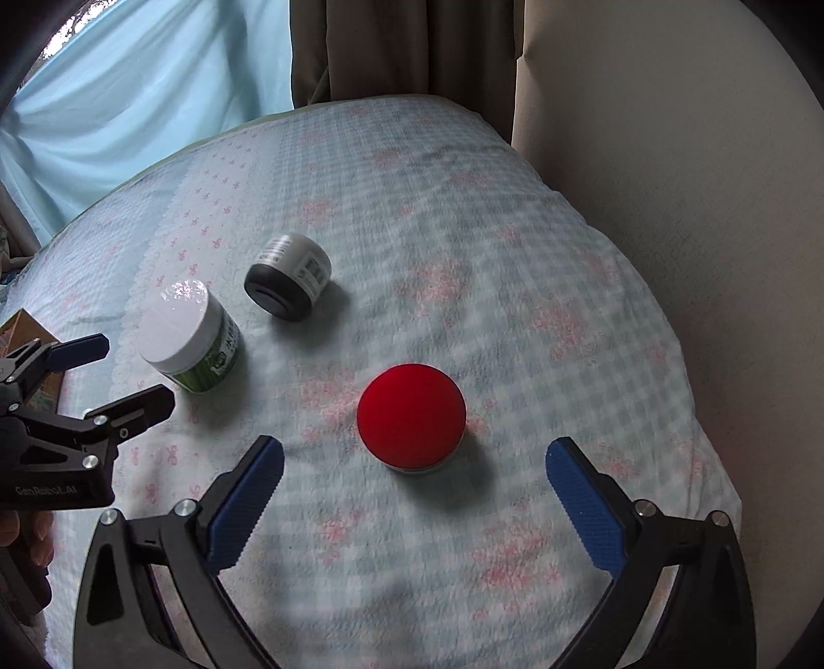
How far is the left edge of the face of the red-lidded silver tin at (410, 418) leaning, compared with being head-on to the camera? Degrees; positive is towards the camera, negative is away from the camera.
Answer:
-5
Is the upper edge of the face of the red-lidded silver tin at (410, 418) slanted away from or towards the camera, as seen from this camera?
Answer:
away
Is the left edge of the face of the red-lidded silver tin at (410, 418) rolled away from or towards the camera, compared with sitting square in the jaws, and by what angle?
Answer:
5° away
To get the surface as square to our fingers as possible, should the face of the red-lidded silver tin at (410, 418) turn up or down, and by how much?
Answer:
turn it 38° down
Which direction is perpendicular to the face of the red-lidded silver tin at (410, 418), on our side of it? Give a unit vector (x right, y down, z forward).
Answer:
(-0.08, -0.44, -0.89)
